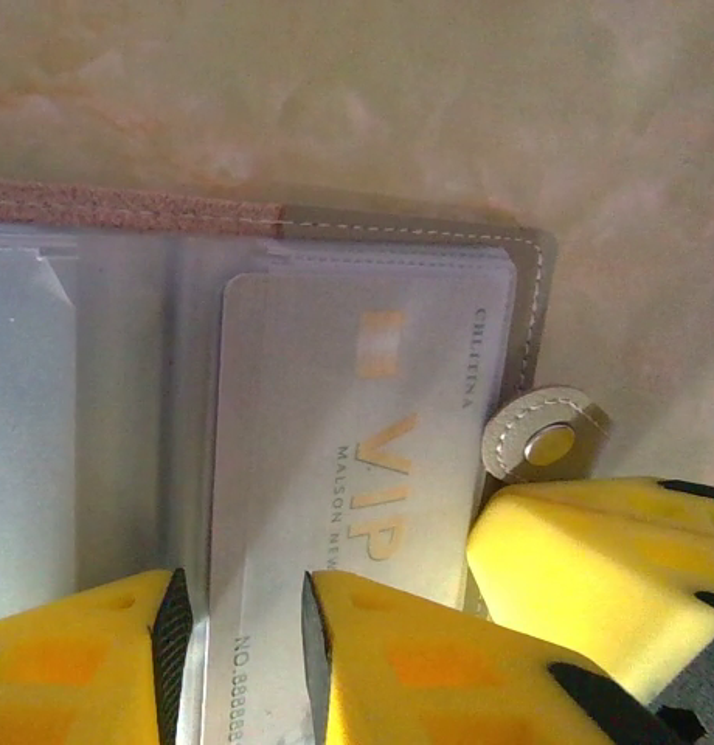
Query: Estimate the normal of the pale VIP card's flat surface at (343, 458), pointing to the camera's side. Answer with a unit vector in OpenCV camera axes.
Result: [0.60, 0.23, -0.77]
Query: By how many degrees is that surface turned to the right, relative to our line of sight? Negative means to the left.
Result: 38
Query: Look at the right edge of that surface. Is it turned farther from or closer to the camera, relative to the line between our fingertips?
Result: farther
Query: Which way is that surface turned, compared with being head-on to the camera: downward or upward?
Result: down
